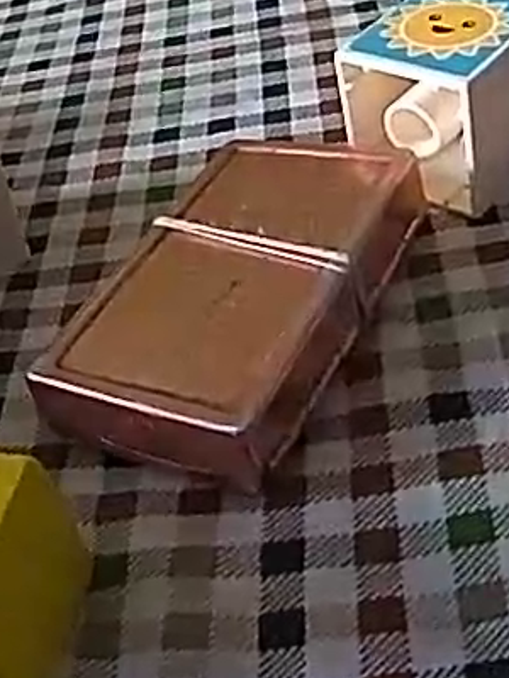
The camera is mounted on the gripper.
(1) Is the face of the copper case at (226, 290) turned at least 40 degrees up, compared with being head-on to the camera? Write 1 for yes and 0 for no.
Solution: 1
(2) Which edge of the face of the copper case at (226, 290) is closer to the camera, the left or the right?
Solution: the right edge
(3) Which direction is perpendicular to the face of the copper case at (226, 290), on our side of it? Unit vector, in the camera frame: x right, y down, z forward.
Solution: (-0.19, -0.71, -0.68)
